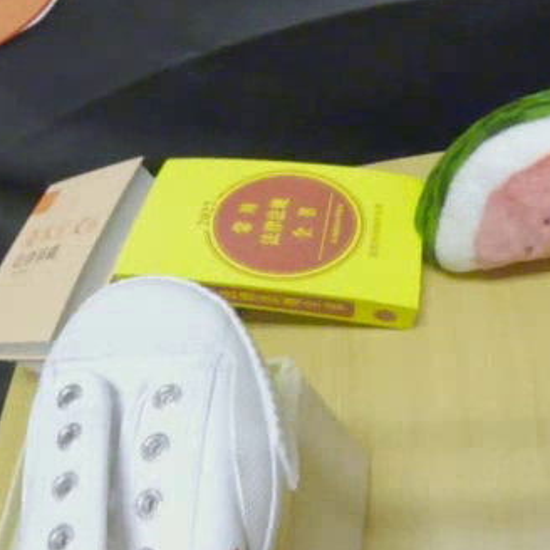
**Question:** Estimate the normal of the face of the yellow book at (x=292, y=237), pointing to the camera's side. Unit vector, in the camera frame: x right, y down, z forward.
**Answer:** (-0.10, -0.57, -0.81)

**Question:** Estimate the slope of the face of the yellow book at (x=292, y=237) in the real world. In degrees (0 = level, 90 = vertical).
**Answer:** 19 degrees

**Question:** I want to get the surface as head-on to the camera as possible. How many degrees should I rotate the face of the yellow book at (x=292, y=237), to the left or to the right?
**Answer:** turn it 5 degrees to the right

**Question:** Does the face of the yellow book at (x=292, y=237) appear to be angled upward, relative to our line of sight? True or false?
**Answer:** true

